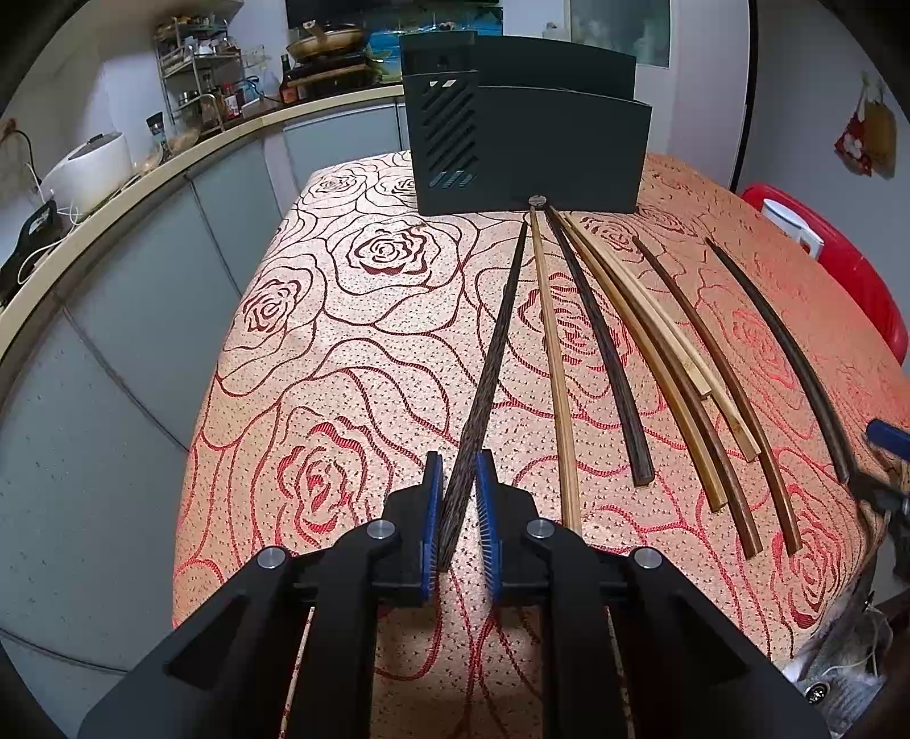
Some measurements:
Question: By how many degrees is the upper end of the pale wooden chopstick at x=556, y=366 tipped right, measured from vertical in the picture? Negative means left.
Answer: -7

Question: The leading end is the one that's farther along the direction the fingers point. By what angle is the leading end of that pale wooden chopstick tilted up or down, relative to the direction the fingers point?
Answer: 36 degrees up

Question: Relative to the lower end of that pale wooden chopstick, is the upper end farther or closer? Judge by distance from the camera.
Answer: Farther

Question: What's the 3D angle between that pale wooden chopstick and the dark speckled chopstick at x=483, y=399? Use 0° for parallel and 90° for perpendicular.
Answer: 9 degrees

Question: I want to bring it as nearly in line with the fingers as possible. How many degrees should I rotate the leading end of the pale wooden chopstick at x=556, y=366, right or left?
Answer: Turn it 7 degrees left

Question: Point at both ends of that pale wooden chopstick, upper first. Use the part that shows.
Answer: x=526, y=198 and x=569, y=536

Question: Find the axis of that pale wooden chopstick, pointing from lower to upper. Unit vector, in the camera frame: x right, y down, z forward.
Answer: x=0.09, y=-0.76, z=0.64

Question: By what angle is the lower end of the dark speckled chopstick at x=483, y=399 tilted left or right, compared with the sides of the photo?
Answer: 14 degrees left

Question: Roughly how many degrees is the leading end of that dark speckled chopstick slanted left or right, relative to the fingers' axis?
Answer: 18 degrees right

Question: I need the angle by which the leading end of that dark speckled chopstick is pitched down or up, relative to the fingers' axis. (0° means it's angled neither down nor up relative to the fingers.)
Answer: 36 degrees up

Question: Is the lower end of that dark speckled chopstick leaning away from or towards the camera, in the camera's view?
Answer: Towards

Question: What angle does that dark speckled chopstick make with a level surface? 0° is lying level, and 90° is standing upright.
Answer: 0 degrees

